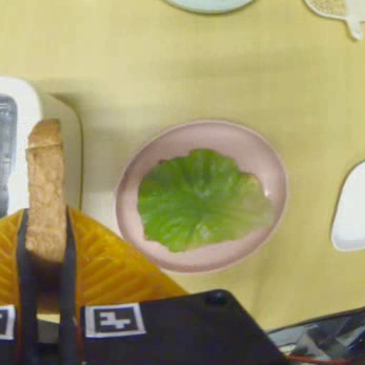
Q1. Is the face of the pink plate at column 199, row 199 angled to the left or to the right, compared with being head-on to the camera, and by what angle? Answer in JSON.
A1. {"direction": "right", "degrees": 9}

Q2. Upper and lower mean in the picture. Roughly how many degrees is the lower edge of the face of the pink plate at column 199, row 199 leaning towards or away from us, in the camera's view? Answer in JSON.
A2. {"direction": "away", "degrees": 7}

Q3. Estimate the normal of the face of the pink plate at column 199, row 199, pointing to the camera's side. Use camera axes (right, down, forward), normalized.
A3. x=0.10, y=0.07, z=-0.99

